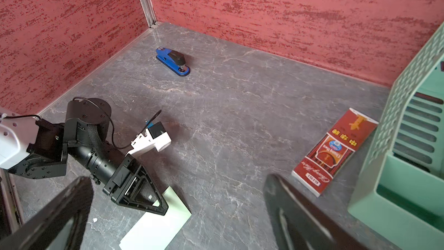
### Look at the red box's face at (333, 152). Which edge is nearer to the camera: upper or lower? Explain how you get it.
Normal (right, down, forward): (-0.04, -0.55, -0.84)
Result: The lower edge.

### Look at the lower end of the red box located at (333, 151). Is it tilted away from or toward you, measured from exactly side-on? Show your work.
Ends: lower (304, 186); upper (364, 114)
Axis, upper to lower (right, down, forward): (-0.73, 0.59, -0.34)
Result: Toward me.

